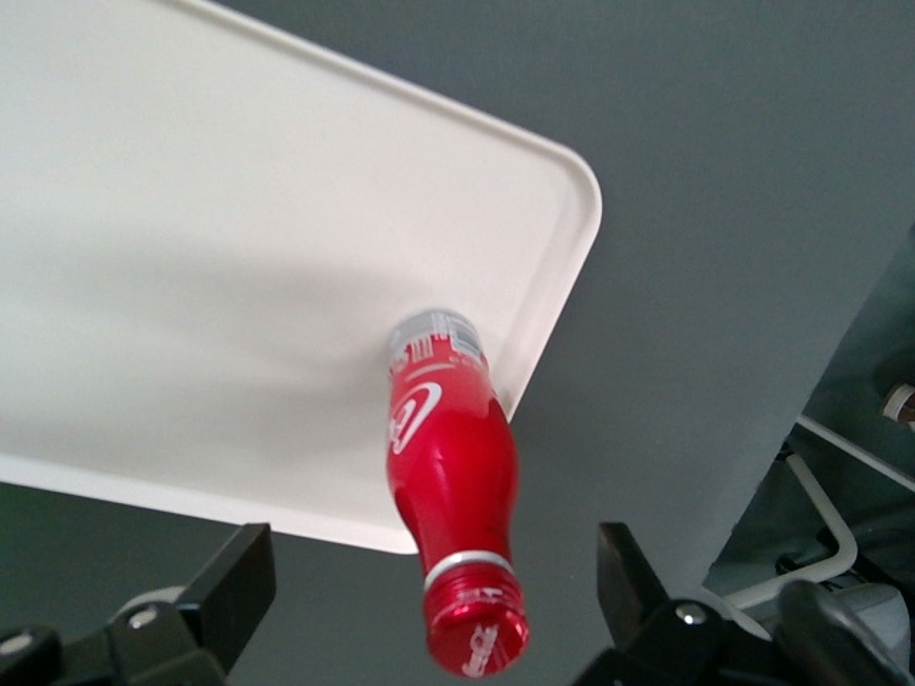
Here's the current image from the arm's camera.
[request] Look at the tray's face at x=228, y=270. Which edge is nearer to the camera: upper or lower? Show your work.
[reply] Normal (right, down, forward): [0.13, 0.41, -0.91]
Result: The upper edge.
